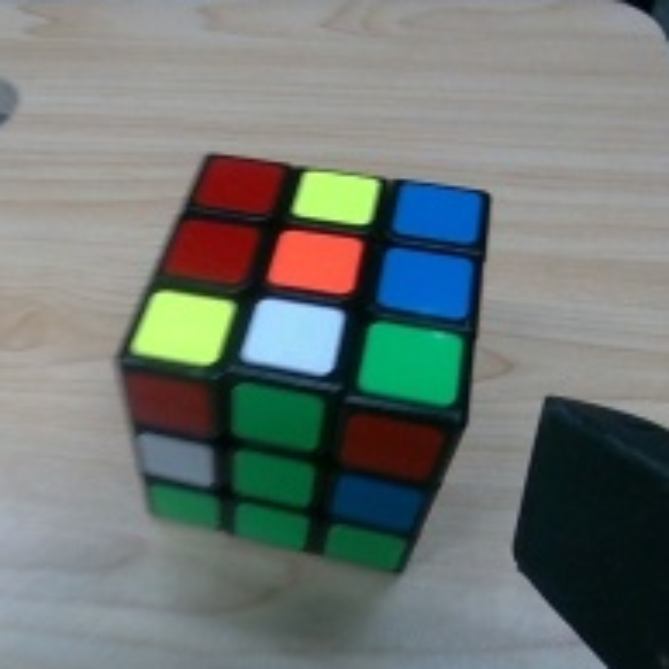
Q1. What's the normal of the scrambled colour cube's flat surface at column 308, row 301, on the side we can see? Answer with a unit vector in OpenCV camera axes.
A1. (0.09, -0.66, -0.75)

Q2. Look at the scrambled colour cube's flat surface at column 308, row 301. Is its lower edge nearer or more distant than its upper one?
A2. nearer

